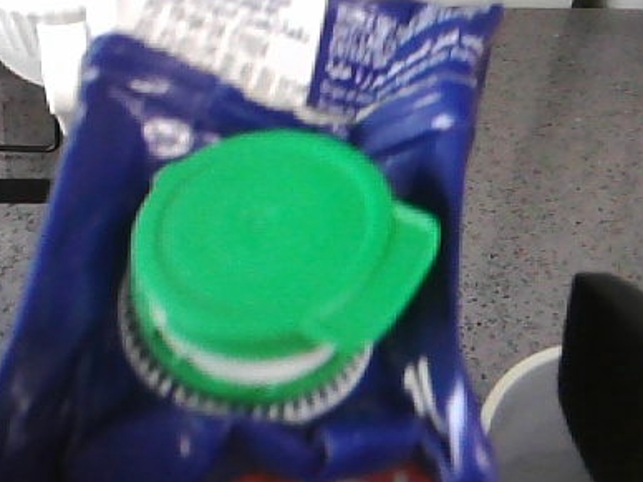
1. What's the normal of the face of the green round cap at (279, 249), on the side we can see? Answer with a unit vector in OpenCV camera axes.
(0.00, -0.55, -0.83)
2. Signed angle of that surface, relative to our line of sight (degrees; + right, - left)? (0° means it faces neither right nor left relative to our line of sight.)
-3
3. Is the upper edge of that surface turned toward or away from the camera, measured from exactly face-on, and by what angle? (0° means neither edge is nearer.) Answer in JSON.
{"direction": "away", "degrees": 33}
